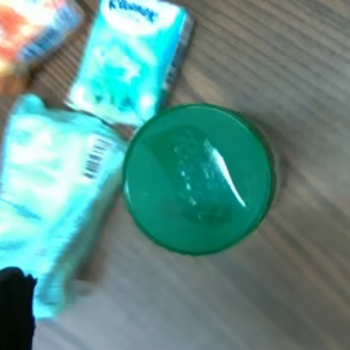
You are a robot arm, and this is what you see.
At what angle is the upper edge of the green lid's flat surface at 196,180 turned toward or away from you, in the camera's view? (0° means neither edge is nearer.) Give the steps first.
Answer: Normal (right, down, forward): [-0.30, 0.06, -0.95]
Result: 4° toward me
